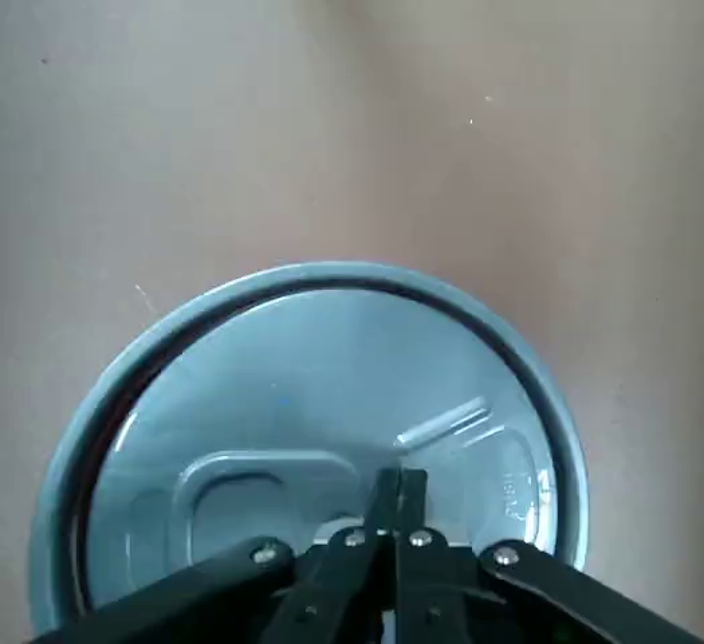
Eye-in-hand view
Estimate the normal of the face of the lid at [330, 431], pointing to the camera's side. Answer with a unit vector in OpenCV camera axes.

[0.09, -0.09, -0.99]

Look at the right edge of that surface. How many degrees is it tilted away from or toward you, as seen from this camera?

Away by 3°

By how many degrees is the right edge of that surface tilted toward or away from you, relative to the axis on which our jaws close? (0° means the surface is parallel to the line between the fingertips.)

Away by 15°

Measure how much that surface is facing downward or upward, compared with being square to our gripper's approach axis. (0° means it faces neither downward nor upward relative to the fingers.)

Up by 12°

